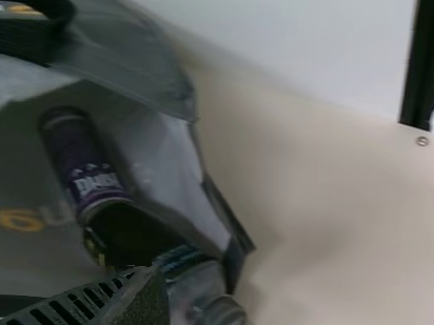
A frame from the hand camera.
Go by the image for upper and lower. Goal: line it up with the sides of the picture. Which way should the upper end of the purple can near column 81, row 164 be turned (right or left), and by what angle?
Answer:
turn it right by 24 deg
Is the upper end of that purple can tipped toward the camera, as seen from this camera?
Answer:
no
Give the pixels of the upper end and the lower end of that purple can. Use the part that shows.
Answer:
column 56, row 107 and column 104, row 216
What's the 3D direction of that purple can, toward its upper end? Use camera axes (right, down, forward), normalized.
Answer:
x=-0.39, y=-0.60, z=0.70
